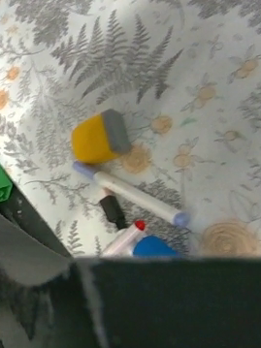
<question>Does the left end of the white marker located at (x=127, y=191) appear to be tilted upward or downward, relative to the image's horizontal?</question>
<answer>up</answer>
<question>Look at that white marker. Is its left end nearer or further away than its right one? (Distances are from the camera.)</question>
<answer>further away</answer>
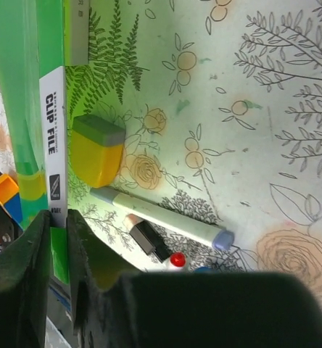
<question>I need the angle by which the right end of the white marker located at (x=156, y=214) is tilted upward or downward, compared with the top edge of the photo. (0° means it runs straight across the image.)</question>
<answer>22 deg down</answer>
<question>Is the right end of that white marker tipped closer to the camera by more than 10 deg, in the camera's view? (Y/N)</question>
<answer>Y</answer>
